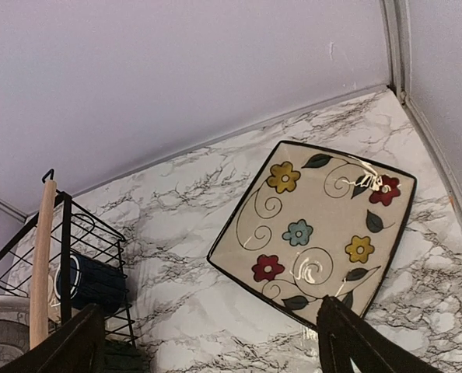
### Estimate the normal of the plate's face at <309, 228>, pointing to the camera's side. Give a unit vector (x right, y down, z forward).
x=-0.42, y=-0.50, z=-0.76

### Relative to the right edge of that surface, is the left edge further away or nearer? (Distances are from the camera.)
Further away.

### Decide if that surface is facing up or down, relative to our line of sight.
Up.

